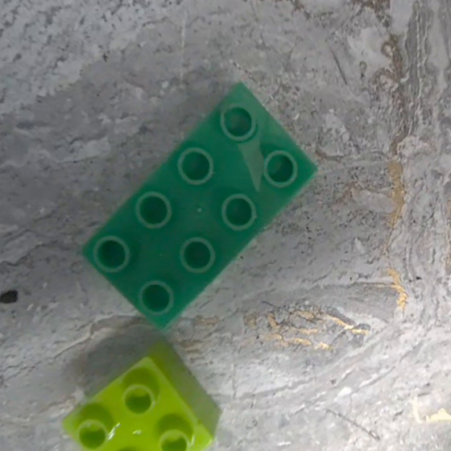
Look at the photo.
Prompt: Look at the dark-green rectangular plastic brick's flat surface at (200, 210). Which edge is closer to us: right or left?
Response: right

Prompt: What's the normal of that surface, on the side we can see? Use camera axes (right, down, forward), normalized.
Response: [-0.14, 0.04, -0.99]

